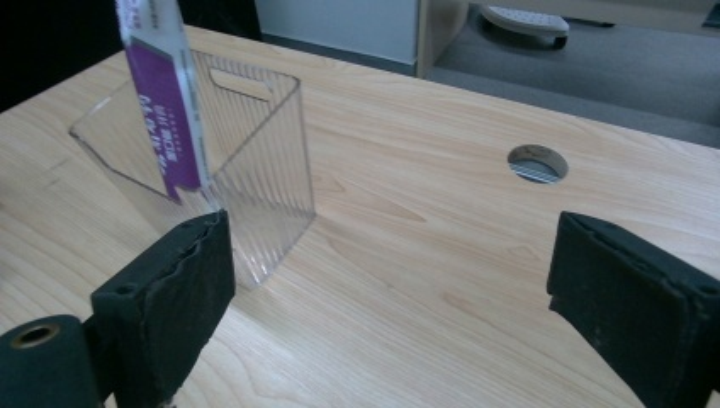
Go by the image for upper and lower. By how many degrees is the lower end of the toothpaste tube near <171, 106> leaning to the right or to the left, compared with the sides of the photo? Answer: 13 deg right
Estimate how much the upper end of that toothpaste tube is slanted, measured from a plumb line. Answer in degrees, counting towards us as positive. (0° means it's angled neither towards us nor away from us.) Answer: -28
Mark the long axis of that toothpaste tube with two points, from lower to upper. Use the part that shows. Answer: <192, 196> and <145, 0>
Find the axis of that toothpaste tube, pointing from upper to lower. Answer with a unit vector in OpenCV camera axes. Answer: [0.09, 0.95, 0.31]
